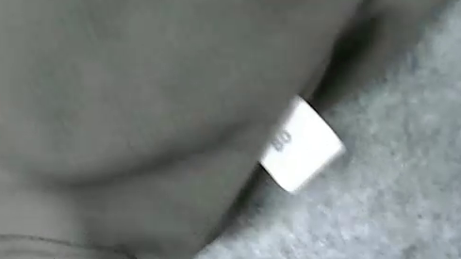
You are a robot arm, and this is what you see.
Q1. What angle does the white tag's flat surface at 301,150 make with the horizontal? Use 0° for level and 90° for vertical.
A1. 19°.

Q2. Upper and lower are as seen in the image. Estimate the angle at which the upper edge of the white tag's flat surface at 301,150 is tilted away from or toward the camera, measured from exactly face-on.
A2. 6° toward the camera.

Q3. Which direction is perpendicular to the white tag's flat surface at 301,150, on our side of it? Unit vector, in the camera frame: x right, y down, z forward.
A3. x=-0.22, y=0.06, z=-0.97

